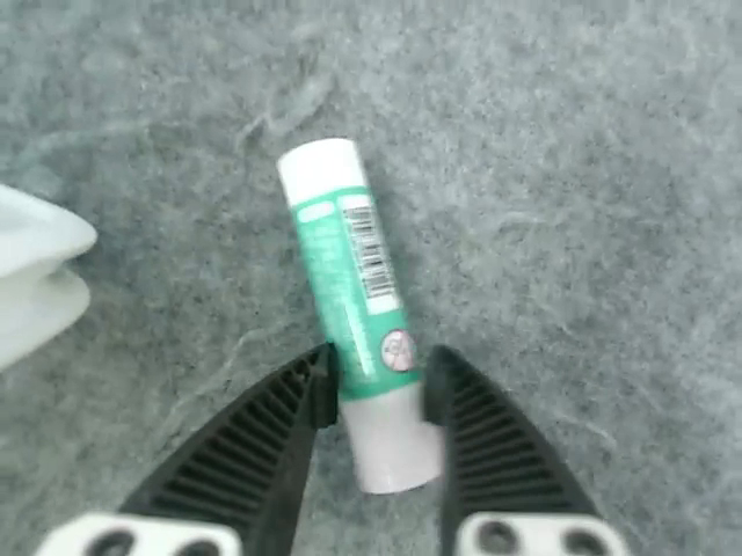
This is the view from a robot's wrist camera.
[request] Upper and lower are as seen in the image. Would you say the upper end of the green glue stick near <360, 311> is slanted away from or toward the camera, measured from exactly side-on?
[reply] Away from the camera.
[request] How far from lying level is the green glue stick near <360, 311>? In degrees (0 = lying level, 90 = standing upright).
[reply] 5°.
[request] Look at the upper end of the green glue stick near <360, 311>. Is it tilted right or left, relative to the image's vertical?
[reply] Left.
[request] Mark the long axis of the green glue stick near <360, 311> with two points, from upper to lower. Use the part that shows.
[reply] <312, 141> and <410, 488>
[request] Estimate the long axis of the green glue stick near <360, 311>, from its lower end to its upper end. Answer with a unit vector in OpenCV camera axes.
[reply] (-0.27, -0.94, 0.19)
